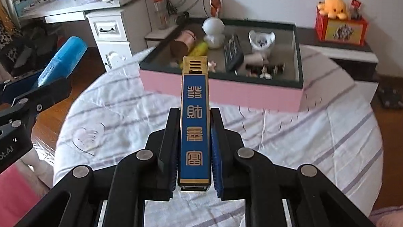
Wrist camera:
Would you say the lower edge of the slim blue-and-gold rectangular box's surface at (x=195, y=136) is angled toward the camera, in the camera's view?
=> Yes.
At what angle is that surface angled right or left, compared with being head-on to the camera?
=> Right by 3 degrees.
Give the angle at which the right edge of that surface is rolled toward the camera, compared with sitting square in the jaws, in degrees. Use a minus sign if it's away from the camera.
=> -1
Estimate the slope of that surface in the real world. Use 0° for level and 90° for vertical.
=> 12 degrees.
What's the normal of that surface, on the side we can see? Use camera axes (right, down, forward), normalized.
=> x=0.06, y=-0.58, z=-0.81
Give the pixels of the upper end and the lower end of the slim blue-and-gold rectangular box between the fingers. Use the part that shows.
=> (x=196, y=57) and (x=193, y=191)
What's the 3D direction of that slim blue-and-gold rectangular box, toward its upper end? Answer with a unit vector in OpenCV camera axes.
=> x=0.00, y=-0.81, z=0.58
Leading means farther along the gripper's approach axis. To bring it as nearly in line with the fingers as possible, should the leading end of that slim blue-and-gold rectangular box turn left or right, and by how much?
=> Turn it left by 2 degrees.
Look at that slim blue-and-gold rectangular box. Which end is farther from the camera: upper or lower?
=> Upper.
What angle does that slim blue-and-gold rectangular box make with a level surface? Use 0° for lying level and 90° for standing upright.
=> 9 degrees.
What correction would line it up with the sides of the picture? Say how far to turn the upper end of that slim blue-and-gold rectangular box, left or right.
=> Turn it left by 1 degree.
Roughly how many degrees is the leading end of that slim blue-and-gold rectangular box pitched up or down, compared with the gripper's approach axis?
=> Up by 26 degrees.
